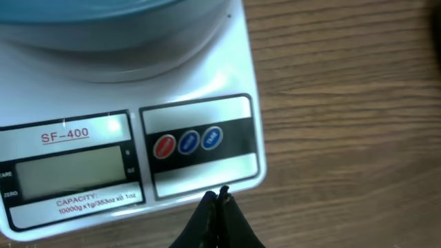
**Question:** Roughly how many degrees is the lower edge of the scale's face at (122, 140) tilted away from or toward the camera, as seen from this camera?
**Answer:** 7° away from the camera

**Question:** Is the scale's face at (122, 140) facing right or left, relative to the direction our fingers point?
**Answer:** right

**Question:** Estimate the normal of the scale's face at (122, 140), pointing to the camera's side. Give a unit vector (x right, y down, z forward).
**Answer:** x=0.24, y=0.06, z=-0.97

